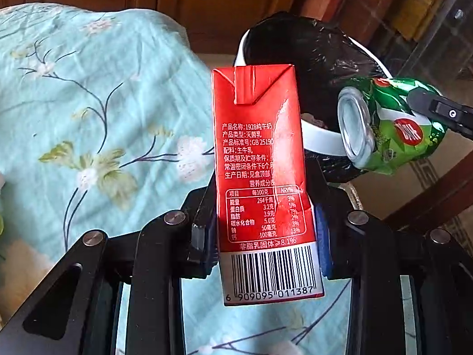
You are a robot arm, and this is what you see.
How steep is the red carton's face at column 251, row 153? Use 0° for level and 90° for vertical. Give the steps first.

Normal (right, down, forward): [-0.02, -0.02, -1.00]
Up: [0.21, -0.46, -0.86]
Result: 30 degrees.

